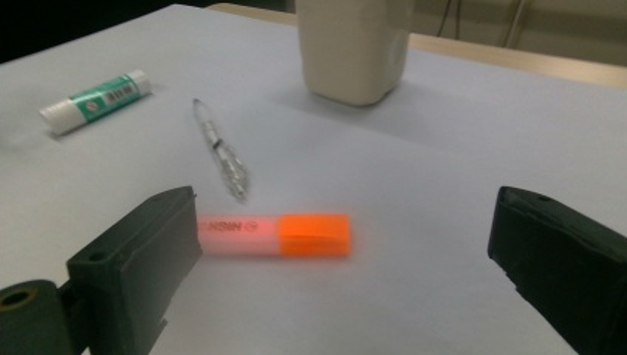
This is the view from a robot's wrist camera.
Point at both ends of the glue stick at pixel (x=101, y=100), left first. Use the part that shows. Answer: (x=49, y=125) and (x=147, y=78)
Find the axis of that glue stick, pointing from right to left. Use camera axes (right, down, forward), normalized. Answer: x=-0.61, y=0.59, z=-0.54
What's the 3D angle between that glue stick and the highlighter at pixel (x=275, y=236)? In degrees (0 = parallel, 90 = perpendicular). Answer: 53°
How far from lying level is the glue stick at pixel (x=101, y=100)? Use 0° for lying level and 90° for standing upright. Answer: 1°
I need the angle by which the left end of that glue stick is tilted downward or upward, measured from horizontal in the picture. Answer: Downward by 26°
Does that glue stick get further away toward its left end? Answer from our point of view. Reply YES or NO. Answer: NO
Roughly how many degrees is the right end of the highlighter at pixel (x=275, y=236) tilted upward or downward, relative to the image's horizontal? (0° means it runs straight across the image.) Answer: Upward by 1°
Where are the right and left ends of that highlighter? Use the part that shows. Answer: (x=349, y=234) and (x=197, y=237)
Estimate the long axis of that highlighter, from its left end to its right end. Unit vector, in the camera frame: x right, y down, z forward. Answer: x=1.00, y=-0.03, z=-0.05
